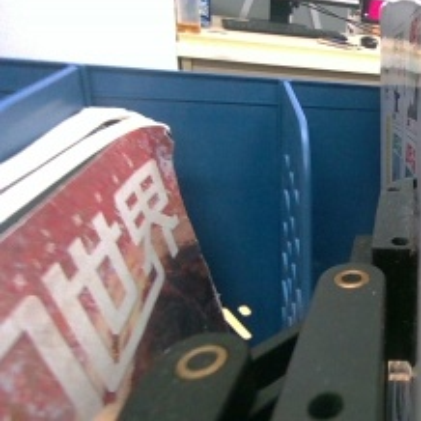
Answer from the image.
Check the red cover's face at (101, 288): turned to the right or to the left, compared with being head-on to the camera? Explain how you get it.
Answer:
Normal (right, down, forward): [0.95, -0.18, -0.26]
Result: Right
